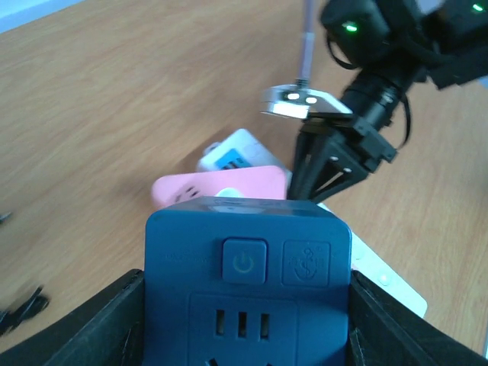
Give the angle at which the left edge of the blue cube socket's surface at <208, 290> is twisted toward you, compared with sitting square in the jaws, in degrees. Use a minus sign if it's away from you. -3
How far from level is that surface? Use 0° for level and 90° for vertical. 32°
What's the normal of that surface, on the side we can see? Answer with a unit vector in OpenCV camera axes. [-0.06, 0.00, -1.00]
